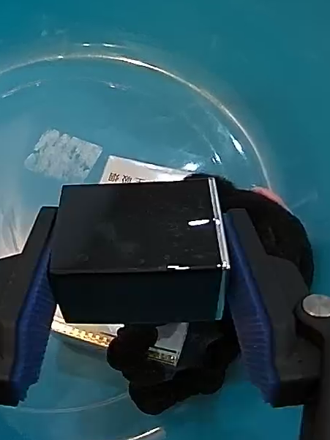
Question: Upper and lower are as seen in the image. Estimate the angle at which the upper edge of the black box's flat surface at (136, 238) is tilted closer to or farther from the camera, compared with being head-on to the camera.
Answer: 35 degrees farther from the camera.

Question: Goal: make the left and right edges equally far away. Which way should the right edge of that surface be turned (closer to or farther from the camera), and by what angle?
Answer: Turn it 4 degrees farther from the camera.

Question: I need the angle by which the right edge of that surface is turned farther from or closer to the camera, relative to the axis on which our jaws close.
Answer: 3 degrees closer to the camera.

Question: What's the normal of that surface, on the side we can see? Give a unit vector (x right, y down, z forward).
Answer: x=-0.01, y=-0.61, z=-0.79

